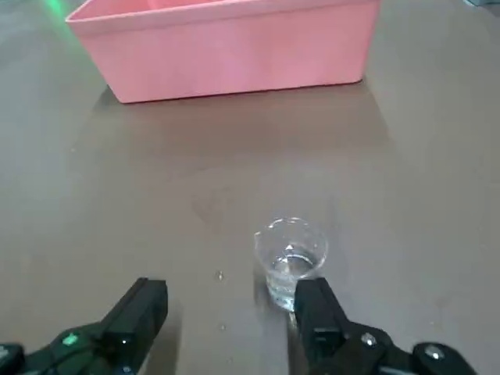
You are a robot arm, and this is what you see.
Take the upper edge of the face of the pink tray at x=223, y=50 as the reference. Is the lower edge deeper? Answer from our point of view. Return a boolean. true
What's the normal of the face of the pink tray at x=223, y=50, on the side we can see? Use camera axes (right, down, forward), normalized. [-0.04, 0.80, -0.60]
